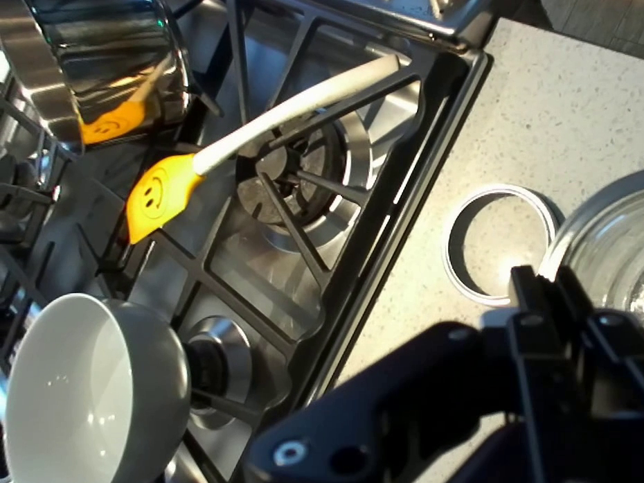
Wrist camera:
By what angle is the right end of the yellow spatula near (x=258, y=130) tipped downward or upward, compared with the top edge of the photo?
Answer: Upward by 30 deg
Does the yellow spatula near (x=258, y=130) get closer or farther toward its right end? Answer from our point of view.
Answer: Closer
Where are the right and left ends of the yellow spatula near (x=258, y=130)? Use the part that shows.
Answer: (x=393, y=52) and (x=108, y=218)
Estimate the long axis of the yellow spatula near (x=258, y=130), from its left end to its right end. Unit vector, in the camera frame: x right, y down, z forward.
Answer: [0.77, -0.36, -0.53]
